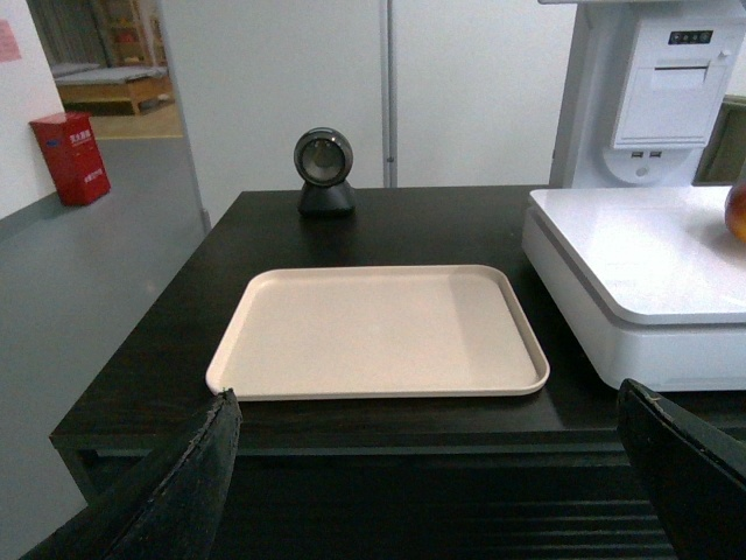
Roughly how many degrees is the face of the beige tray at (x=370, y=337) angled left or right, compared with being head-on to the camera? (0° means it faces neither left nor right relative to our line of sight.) left by 5°
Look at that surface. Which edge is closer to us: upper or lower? lower
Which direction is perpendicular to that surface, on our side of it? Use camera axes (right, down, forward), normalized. (-0.05, -0.87, -0.49)
